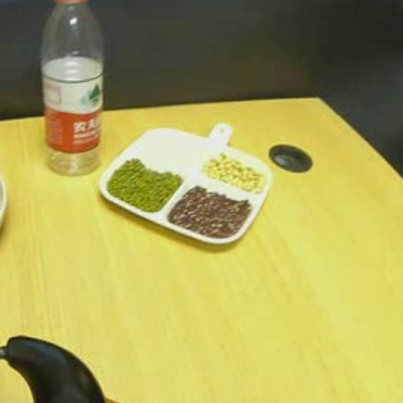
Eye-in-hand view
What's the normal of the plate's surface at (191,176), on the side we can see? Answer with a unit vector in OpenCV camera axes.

x=0.12, y=-0.72, z=-0.68

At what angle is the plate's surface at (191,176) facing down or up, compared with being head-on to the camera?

50° up.

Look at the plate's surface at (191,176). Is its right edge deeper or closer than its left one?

Deeper.

